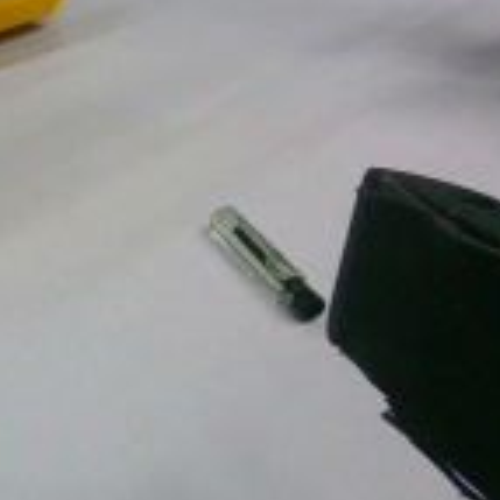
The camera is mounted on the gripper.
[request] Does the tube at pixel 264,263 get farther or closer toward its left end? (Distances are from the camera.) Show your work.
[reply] Ends: left 214,214; right 317,315
Axis, right to left (right, down, forward): [-0.51, -0.54, 0.67]
Result: farther
